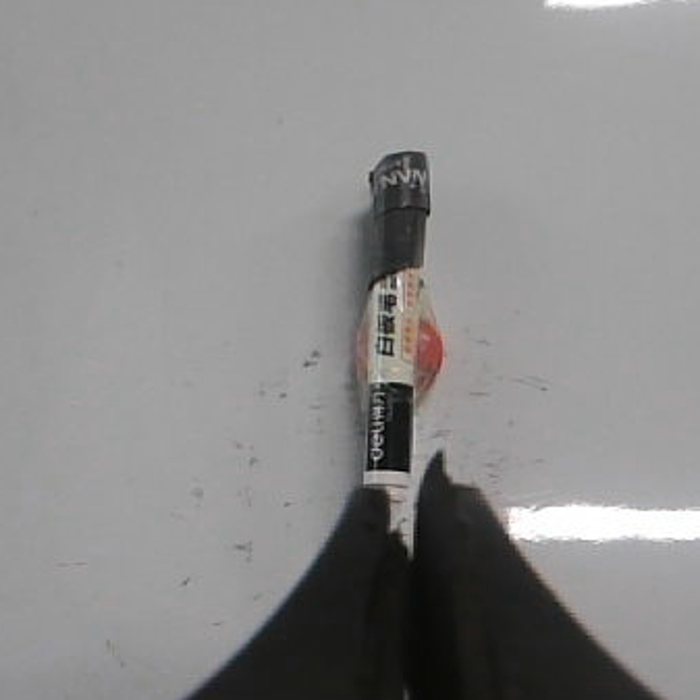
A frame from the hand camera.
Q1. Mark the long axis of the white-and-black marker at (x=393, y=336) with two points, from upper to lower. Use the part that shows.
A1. (x=402, y=151) and (x=385, y=522)

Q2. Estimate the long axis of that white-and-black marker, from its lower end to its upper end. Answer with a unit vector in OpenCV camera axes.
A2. (0.06, -0.97, 0.23)

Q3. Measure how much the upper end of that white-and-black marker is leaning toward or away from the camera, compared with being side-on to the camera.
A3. away by 15°

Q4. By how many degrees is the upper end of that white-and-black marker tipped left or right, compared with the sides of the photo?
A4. right by 3°

